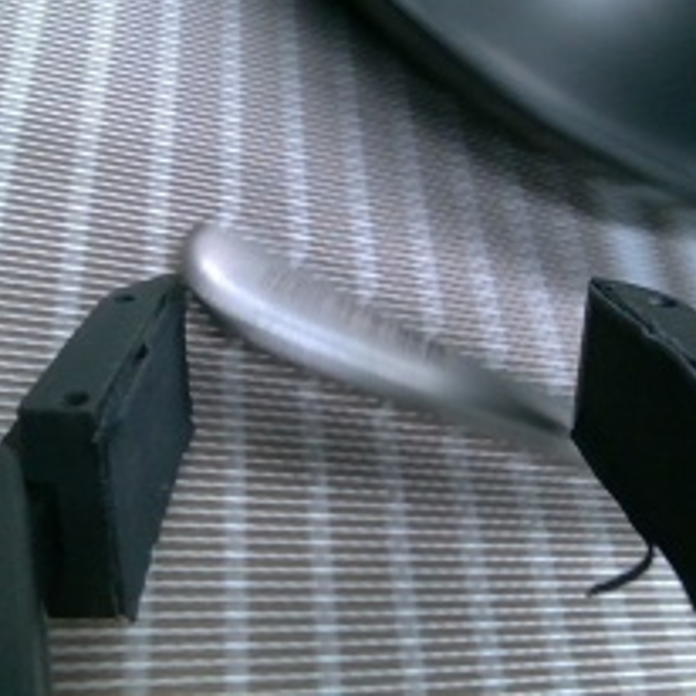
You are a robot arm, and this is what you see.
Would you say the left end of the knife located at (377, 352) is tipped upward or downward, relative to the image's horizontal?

up

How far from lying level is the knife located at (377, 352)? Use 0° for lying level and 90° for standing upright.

2°

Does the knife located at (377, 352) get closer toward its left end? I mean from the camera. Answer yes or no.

yes

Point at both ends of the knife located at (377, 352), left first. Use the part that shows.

(177, 261) and (589, 449)

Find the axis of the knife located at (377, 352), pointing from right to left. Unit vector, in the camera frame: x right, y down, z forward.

[-0.88, -0.40, -0.26]

